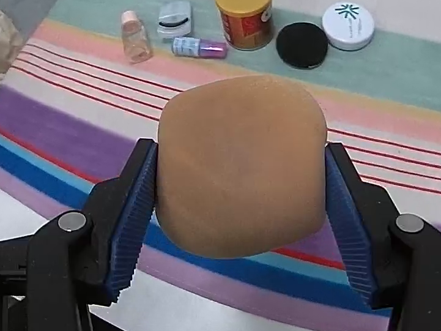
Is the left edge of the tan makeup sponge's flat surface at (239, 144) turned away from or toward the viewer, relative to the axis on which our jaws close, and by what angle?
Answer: 4° away
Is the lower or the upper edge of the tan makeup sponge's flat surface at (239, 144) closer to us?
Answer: lower
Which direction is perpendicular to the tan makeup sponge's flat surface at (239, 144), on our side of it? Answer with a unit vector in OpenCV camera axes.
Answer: [-0.10, -0.31, -0.94]
